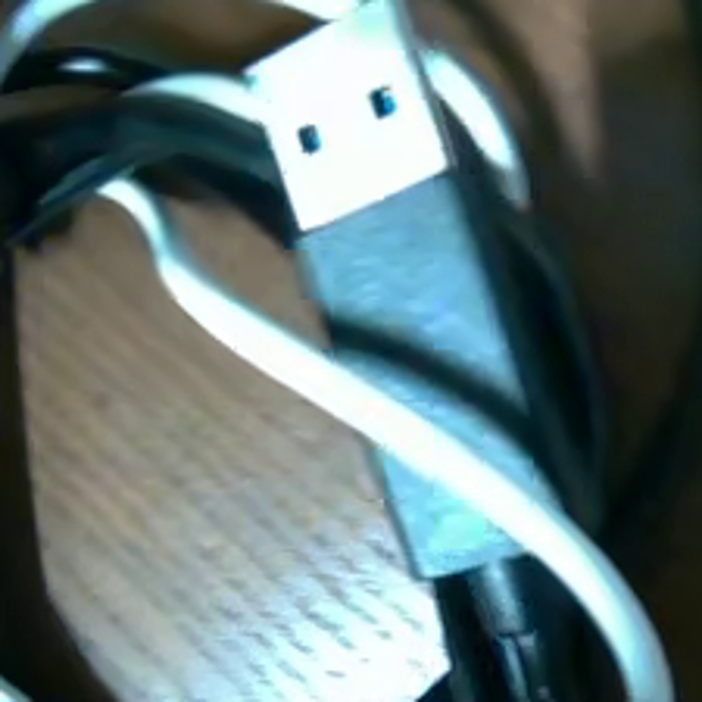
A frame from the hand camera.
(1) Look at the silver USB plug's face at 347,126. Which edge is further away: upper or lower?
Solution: upper
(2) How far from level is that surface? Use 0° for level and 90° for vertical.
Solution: 3°
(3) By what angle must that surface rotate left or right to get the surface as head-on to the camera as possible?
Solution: turn it right by 25°
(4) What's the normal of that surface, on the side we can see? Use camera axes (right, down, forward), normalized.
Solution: [-0.41, -0.08, -0.91]
